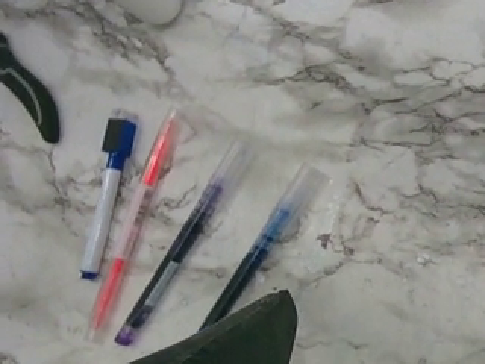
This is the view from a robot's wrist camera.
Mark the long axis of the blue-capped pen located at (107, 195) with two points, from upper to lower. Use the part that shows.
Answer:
(127, 112) and (88, 279)
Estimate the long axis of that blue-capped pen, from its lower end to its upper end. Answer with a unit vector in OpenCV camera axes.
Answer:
x=0.20, y=-0.97, z=0.14
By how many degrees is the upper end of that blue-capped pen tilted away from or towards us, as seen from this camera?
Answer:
away by 5°
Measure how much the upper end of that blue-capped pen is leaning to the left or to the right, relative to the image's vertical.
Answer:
right by 13°
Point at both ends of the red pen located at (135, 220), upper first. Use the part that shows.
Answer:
(176, 111) and (92, 336)
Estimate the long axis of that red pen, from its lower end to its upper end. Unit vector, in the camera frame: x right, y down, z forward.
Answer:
x=0.33, y=-0.94, z=0.04
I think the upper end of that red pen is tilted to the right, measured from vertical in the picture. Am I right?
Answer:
yes
